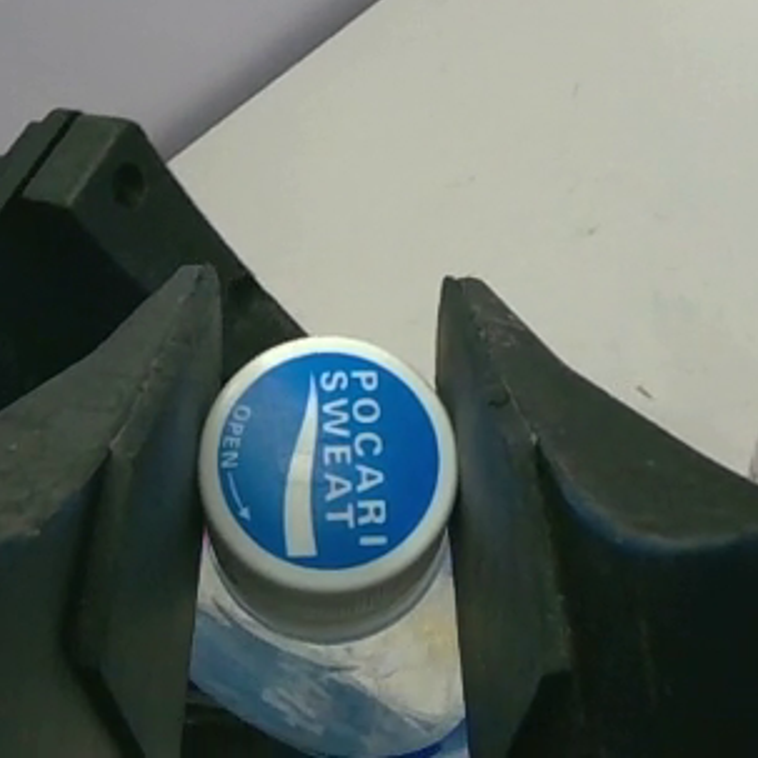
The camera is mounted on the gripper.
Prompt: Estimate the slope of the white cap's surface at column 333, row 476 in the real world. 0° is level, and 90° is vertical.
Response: 16 deg.

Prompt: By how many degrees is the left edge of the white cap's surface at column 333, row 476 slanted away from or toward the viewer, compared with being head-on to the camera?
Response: Toward the viewer by 3 deg.

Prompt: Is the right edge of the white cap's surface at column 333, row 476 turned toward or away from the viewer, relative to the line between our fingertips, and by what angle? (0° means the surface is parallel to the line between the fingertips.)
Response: Away from the viewer by 3 deg.

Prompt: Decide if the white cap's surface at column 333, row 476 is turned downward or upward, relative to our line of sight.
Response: Upward.

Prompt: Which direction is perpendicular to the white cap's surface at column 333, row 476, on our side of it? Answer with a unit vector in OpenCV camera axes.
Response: (0.08, -0.34, -0.94)

